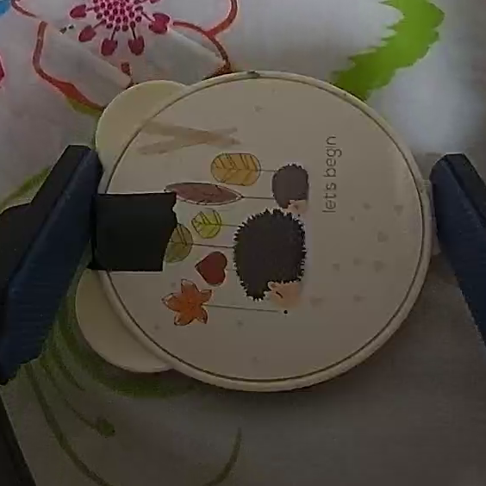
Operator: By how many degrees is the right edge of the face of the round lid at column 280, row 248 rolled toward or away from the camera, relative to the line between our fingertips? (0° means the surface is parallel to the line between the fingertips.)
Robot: 0 degrees.
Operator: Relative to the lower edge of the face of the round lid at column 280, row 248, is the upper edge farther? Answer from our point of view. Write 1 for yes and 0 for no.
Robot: 1
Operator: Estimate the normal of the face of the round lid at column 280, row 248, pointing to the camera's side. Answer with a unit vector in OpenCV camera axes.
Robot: [-0.02, -0.16, -0.99]
